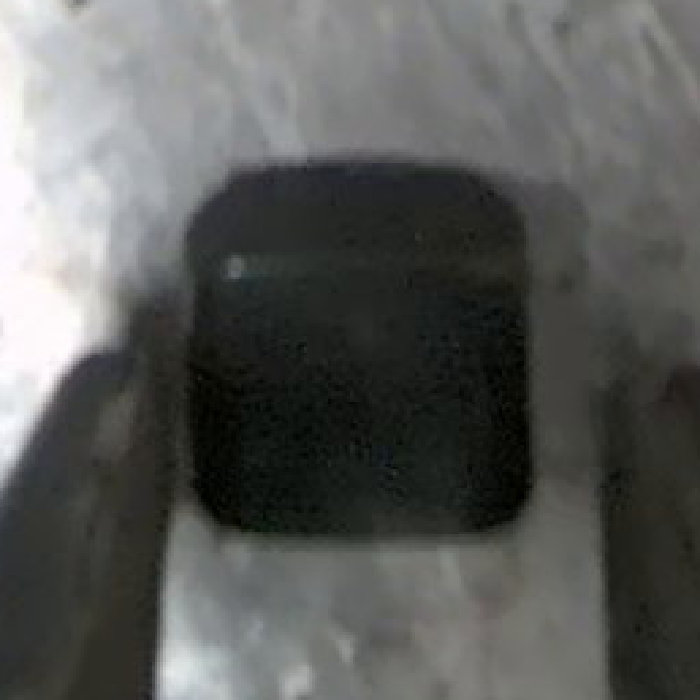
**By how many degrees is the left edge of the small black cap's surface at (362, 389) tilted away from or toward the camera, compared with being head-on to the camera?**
4° away from the camera.

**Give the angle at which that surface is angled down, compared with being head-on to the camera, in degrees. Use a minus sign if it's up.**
37

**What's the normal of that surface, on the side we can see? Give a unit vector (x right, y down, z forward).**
[-0.06, 0.59, -0.81]

